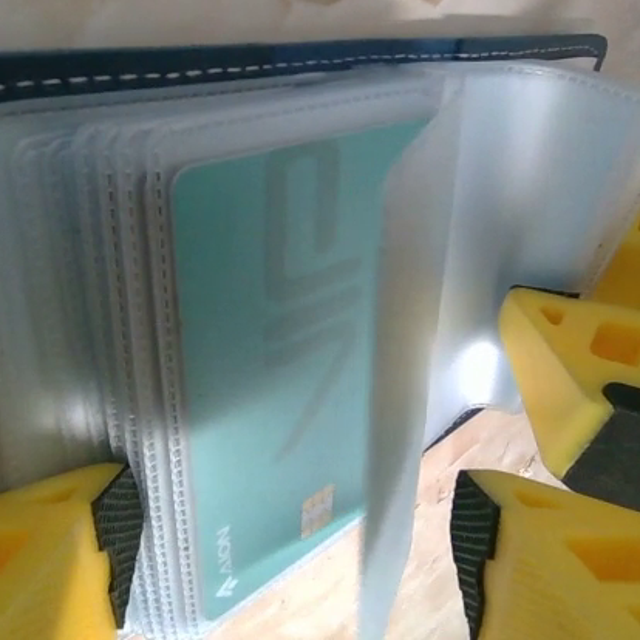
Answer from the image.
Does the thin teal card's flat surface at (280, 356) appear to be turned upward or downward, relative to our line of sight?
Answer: Downward.
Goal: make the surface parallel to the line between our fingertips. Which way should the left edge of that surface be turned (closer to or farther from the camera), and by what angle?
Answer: Turn it farther from the camera by 42 deg.
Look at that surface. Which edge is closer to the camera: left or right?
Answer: The left edge.
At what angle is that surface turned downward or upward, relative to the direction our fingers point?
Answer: Downward by 1 deg.
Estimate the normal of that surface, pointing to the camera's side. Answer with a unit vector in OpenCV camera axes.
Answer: (0.69, 0.39, -0.61)
